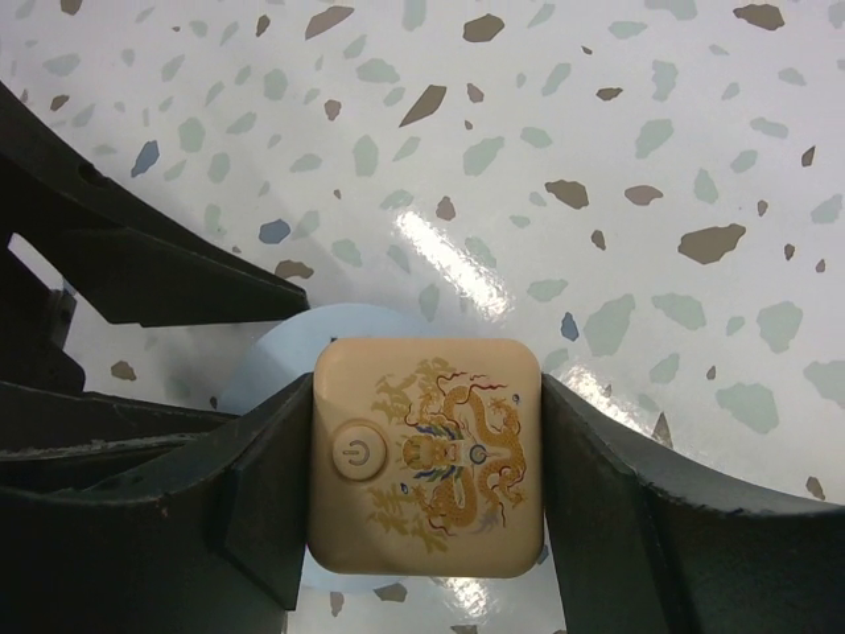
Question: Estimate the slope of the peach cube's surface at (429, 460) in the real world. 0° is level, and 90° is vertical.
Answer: 11 degrees

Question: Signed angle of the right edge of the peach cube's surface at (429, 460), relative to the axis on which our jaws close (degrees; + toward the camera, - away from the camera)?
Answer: 1

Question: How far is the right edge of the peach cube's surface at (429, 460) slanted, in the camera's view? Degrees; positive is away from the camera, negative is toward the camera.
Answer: -1

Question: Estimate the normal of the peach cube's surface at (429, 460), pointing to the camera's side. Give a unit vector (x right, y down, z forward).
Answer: (-0.04, -0.20, -0.98)

